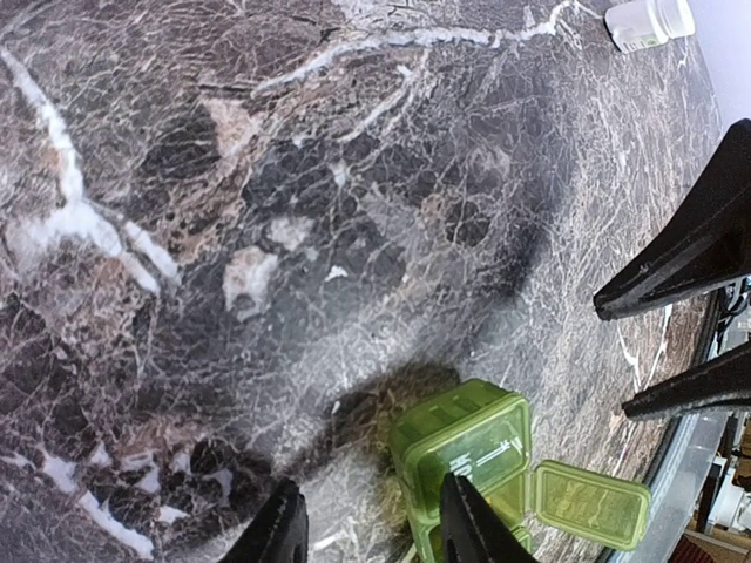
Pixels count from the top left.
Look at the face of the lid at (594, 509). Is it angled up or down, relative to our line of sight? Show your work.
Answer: Normal (right, down, forward): x=-0.74, y=0.22, z=-0.63
Result: down
